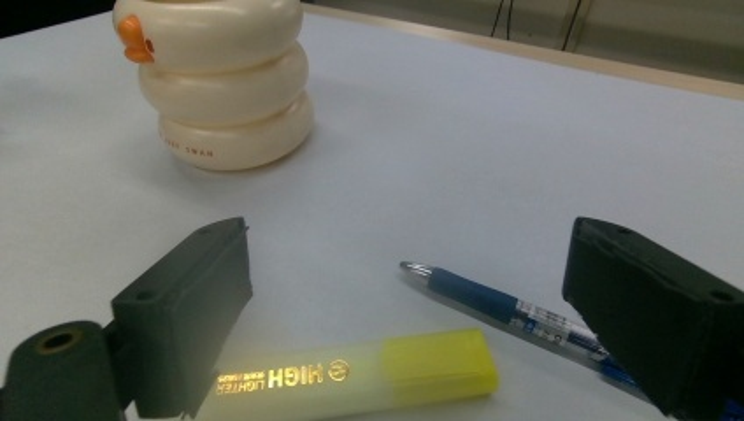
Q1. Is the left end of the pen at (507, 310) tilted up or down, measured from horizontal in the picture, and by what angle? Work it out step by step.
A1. Ends: left (401, 263); right (642, 370)
Result: 24° up

